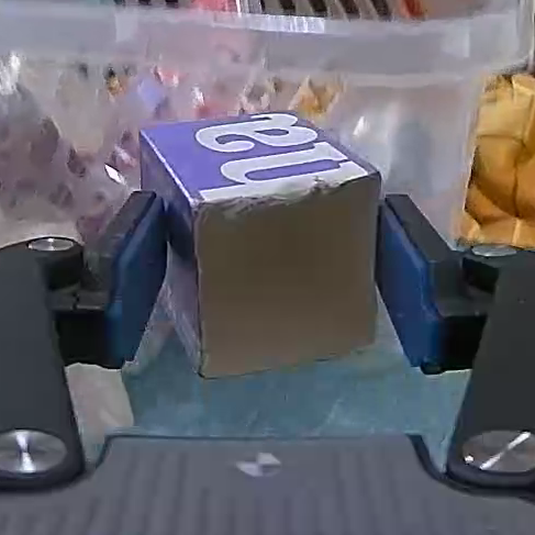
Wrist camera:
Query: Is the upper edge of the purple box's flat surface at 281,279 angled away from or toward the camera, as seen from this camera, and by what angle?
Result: 27° toward
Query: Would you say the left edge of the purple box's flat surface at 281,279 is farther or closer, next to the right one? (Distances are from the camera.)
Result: closer
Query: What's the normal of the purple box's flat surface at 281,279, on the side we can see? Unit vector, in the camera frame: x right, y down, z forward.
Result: x=0.22, y=0.43, z=-0.88
